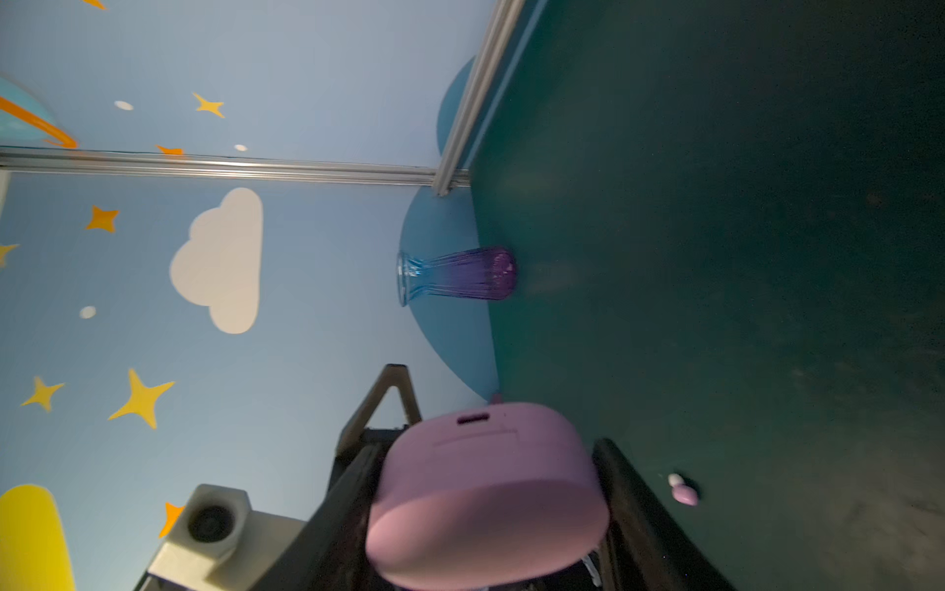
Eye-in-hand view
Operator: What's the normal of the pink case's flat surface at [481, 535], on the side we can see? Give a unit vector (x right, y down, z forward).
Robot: [0.07, 0.46, -0.88]
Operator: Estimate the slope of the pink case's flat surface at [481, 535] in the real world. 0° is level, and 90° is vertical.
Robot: 76°.
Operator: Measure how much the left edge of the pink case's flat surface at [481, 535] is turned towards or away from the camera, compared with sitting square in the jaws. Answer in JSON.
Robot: {"direction": "towards", "degrees": 5}
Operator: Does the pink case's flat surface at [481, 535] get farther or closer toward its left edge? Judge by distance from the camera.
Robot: Closer.
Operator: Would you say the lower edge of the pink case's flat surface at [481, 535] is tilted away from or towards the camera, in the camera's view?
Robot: Away.
